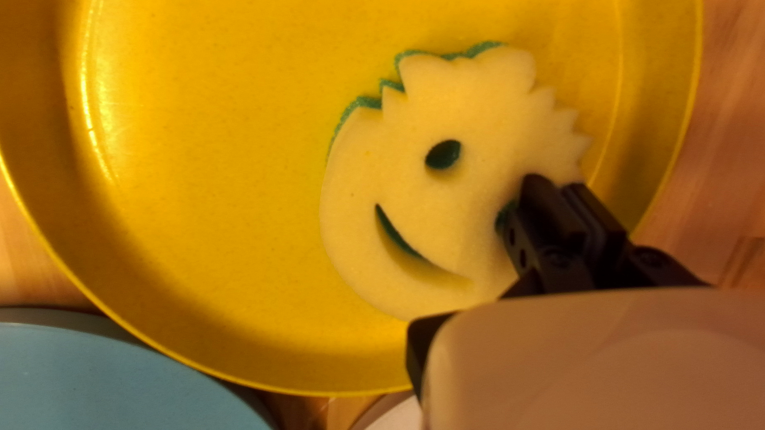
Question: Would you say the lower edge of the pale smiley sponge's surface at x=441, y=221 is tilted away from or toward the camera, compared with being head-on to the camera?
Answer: away

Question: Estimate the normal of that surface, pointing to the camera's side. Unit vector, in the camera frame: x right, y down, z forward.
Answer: x=0.01, y=0.32, z=-0.95

